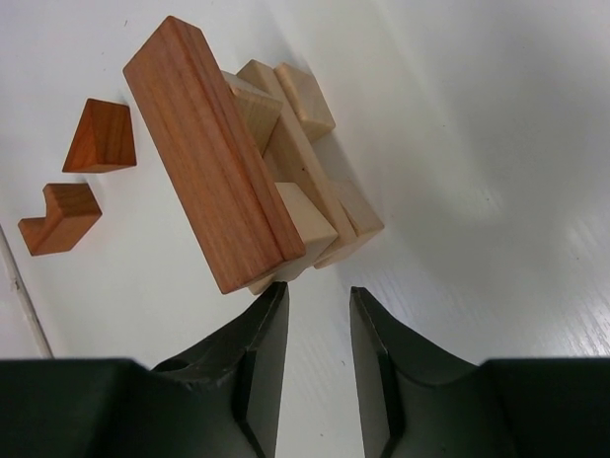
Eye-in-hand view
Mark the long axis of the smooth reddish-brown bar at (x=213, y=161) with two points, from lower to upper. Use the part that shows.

(x=266, y=275) and (x=148, y=23)

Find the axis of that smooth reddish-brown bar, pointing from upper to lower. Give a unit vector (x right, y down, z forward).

(0.43, 0.89, -0.14)

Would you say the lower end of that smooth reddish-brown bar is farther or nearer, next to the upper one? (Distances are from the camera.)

nearer

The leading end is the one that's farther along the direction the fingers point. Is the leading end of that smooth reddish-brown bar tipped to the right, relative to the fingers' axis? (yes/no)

no

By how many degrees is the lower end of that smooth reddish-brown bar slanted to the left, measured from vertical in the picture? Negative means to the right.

-25

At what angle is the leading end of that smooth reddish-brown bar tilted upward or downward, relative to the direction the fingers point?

up by 35°

